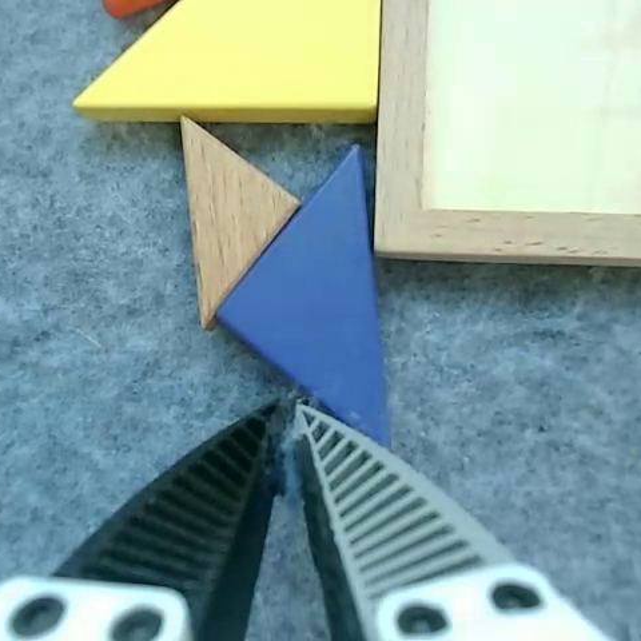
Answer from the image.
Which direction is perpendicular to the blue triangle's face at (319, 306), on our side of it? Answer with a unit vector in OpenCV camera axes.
x=-0.07, y=-0.09, z=-0.99
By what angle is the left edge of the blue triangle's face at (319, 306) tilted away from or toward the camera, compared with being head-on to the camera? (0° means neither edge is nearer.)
Away from the camera by 4°
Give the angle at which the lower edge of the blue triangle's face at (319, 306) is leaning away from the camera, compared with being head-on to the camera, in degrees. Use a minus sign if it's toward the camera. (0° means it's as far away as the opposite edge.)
-7
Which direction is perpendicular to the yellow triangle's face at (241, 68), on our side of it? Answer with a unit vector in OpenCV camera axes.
x=-0.10, y=-0.08, z=-0.99
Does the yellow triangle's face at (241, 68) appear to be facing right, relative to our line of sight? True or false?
False
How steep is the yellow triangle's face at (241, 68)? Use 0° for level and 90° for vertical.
1°
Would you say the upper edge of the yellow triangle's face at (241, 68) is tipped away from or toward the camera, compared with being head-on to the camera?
Away from the camera
